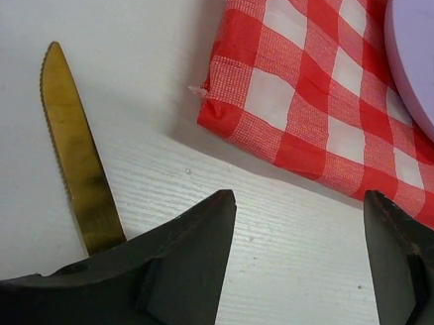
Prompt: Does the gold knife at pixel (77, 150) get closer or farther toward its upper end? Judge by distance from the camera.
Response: Farther.

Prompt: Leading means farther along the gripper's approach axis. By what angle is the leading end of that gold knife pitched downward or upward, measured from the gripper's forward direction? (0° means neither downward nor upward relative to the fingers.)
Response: Up by 36 degrees.

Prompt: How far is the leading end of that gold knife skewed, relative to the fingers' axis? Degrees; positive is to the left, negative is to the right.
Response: 22

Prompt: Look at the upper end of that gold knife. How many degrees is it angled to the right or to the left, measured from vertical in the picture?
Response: Left by 16 degrees.

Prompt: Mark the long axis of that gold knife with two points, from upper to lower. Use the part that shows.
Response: (45, 42) and (106, 249)

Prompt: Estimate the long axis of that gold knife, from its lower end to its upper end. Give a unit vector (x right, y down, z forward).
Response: x=-0.30, y=-0.95, z=0.13

